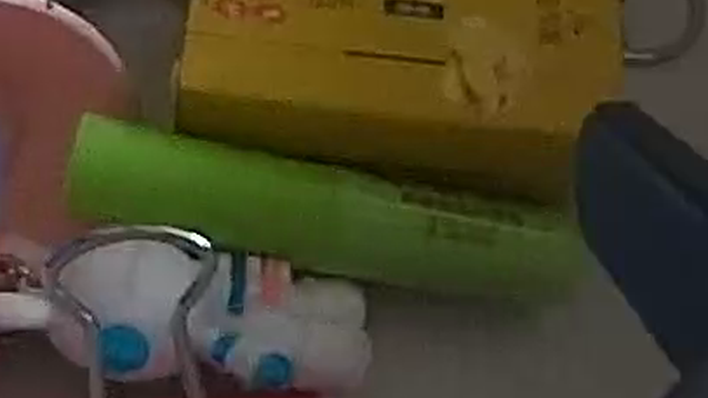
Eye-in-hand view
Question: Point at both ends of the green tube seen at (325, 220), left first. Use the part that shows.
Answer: (70, 157) and (582, 273)

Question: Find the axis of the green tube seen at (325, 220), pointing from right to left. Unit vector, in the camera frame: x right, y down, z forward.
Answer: (-0.96, -0.22, -0.17)

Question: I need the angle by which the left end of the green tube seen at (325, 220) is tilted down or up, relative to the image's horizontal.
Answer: 13° up.

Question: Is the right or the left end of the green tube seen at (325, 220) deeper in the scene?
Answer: The right end.

